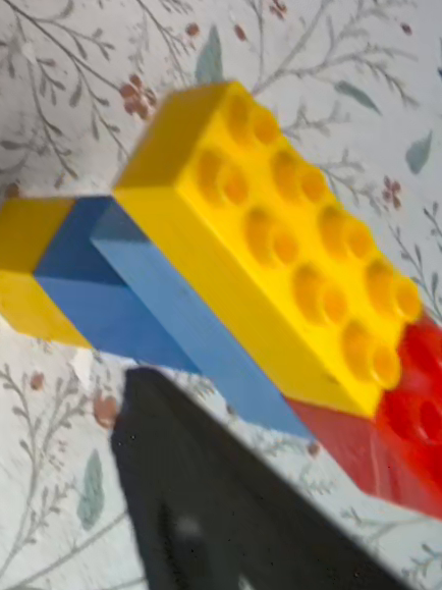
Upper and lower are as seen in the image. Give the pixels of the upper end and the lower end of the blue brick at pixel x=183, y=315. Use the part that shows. x=89, y=209 and x=297, y=446
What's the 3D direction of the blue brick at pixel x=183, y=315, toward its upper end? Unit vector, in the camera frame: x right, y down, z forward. (-0.52, -0.63, -0.58)
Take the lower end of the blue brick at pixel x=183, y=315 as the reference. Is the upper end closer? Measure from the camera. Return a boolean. true
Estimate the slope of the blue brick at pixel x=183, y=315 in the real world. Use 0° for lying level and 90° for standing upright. 4 degrees
